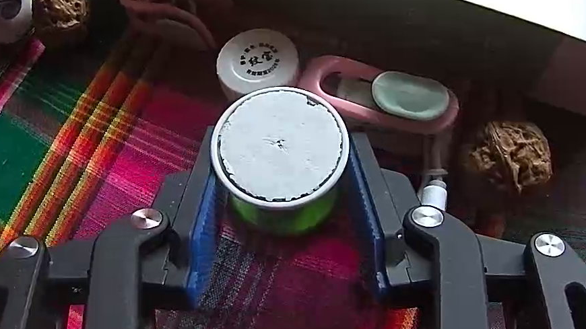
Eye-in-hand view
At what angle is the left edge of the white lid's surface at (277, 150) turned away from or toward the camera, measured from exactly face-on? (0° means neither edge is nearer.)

Away from the camera by 5 deg.

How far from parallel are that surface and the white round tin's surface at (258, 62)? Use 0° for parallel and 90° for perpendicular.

2 deg.

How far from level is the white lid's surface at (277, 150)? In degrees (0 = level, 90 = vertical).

1 deg.

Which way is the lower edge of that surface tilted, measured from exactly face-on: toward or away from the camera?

Toward the camera.

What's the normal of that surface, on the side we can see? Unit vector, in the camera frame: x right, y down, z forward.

x=-0.05, y=-0.37, z=-0.93

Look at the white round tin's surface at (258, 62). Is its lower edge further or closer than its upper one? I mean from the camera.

Closer.

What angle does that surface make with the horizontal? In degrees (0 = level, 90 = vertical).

1 deg.

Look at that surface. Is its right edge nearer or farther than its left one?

Nearer.

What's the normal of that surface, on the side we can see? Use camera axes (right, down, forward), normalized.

x=-0.08, y=-0.38, z=-0.92

